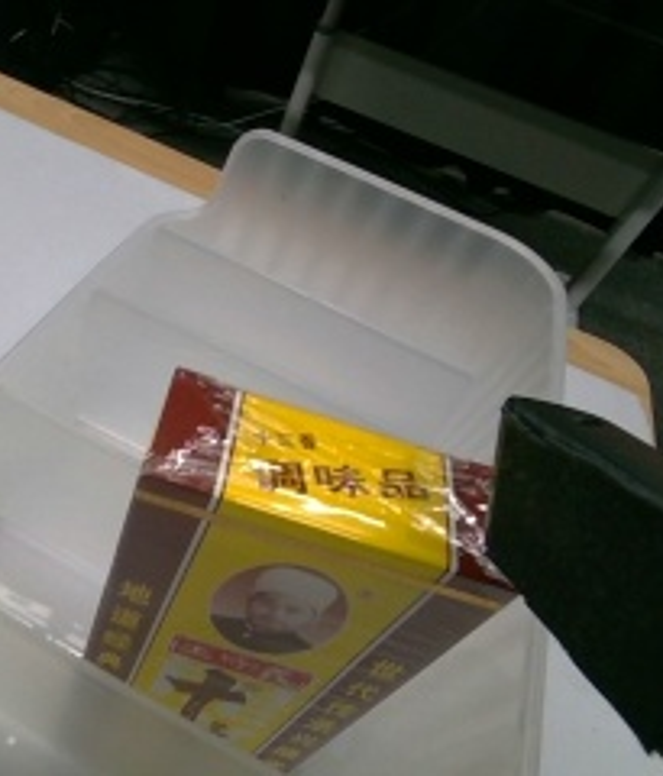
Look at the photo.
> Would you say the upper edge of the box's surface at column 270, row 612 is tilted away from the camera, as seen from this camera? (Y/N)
N
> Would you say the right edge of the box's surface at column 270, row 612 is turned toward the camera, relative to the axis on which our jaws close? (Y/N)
Y
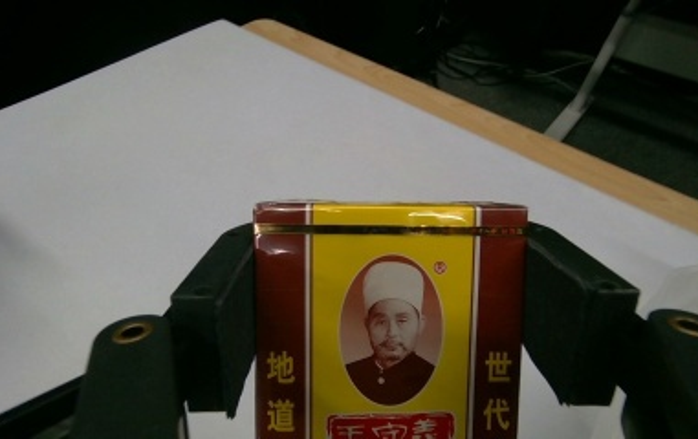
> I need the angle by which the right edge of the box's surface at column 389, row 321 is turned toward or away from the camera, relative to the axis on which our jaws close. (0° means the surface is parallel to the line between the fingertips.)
1° away
